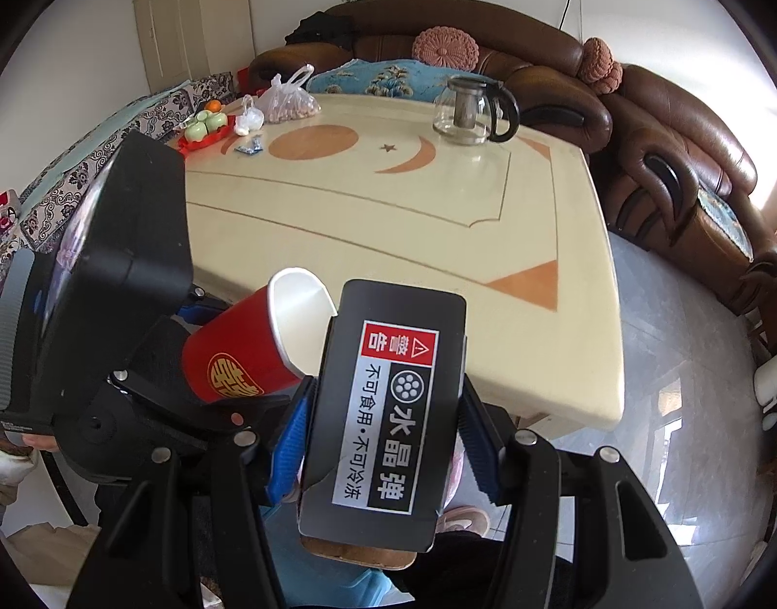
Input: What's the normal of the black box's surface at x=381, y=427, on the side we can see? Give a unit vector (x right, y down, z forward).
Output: x=0.01, y=-0.36, z=-0.93
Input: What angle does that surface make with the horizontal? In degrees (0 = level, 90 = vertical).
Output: 13°
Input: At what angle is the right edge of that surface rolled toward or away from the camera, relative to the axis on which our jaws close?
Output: 0°
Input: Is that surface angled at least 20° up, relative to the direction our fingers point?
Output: Yep
